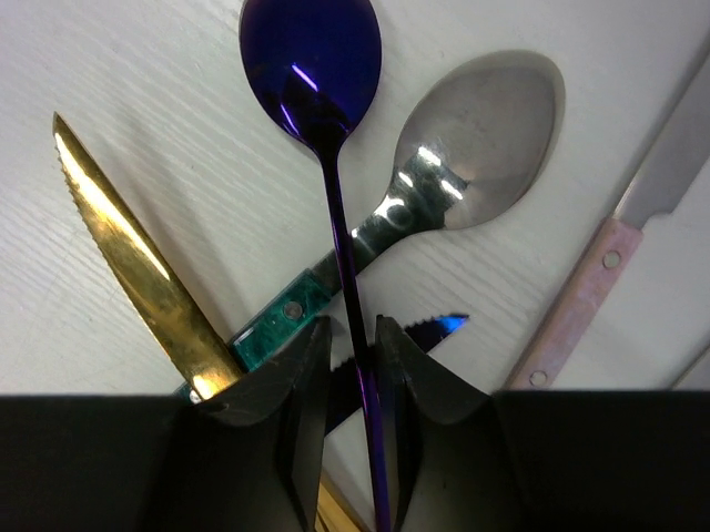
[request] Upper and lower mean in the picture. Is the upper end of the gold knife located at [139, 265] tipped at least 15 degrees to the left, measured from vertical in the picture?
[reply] yes
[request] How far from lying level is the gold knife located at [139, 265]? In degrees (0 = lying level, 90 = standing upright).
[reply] 3 degrees
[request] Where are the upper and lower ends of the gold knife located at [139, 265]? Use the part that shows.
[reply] [45, 118] and [221, 392]
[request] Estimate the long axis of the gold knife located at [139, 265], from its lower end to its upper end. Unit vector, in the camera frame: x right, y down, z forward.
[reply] (-0.49, -0.86, -0.15)
